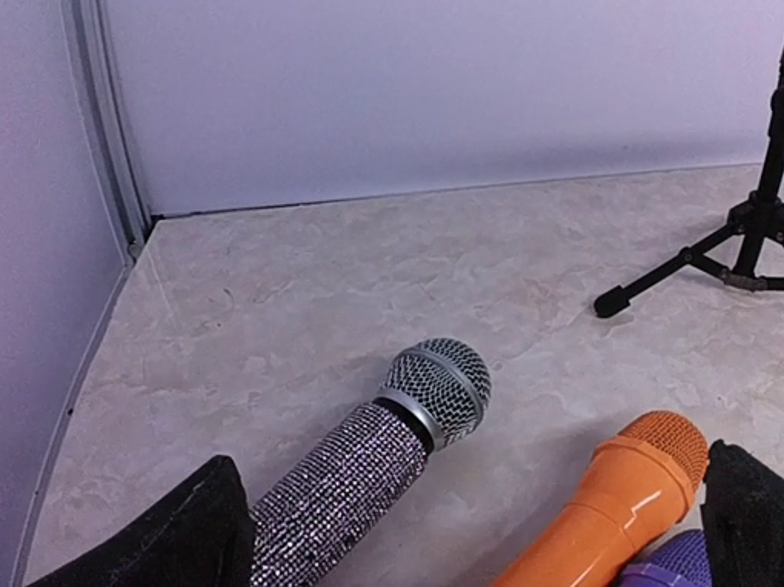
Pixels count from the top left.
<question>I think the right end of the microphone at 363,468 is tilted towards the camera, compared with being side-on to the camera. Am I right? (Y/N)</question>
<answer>N</answer>
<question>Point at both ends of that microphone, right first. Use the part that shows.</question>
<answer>477,353 and 244,578</answer>
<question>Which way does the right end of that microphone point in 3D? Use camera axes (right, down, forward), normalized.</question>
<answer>x=0.67, y=-0.53, z=0.52</answer>
